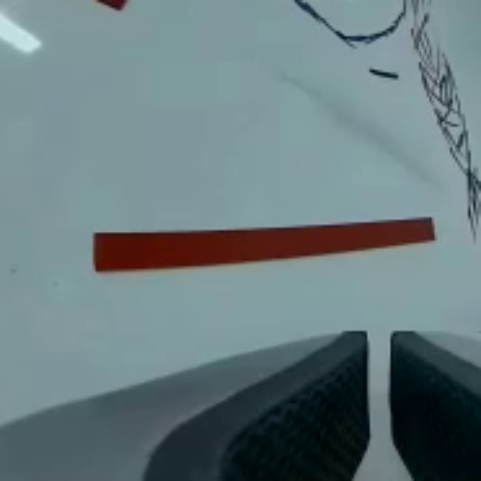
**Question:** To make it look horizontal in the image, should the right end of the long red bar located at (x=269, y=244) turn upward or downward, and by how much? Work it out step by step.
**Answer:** Ends: right (x=433, y=228); left (x=94, y=253)
Result: Turn it 4° down

